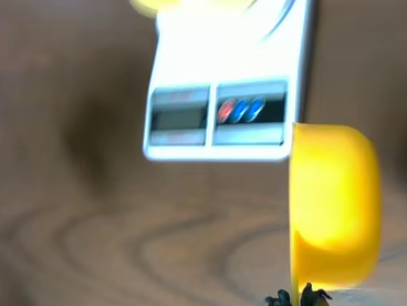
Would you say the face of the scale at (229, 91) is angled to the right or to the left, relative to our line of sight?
left
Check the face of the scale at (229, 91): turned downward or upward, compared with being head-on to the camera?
up
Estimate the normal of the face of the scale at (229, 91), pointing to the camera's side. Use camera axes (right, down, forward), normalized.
x=-0.61, y=-0.18, z=-0.78
